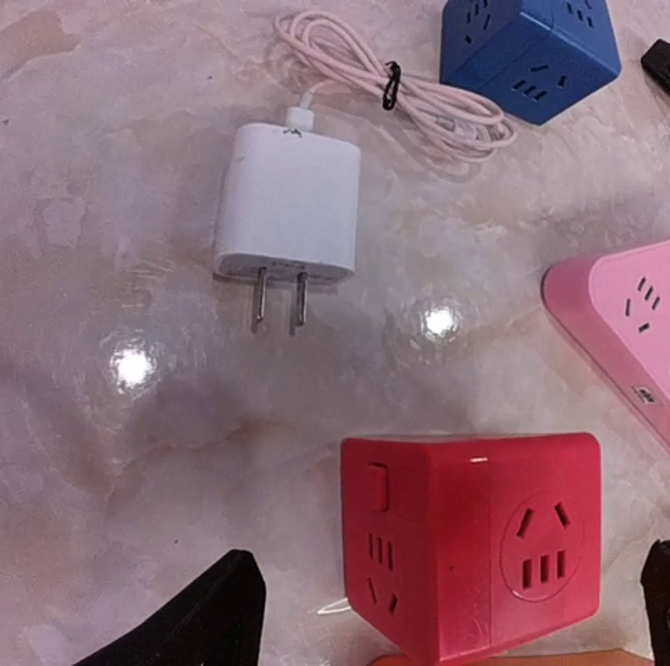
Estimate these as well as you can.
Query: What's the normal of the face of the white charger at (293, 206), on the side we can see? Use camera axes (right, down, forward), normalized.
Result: [0.34, -0.13, -0.93]
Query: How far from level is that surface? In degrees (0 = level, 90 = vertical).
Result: 1°
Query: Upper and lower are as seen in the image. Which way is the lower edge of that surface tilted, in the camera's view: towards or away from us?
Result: towards
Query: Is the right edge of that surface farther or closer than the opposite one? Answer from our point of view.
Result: farther
